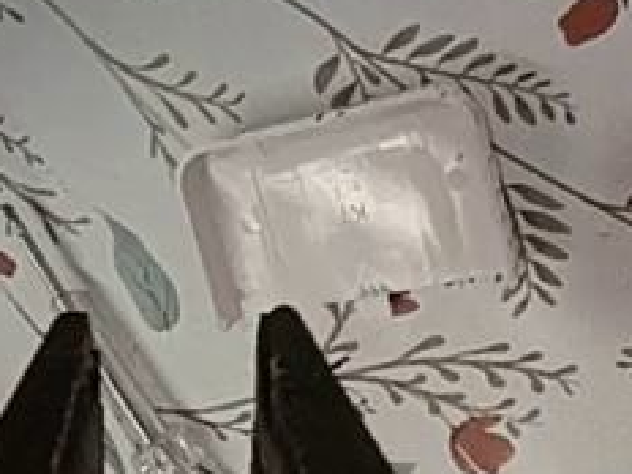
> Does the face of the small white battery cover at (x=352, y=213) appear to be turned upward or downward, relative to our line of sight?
down
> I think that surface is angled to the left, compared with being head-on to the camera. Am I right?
yes
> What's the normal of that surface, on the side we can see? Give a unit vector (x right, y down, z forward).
[-0.31, 0.22, -0.93]
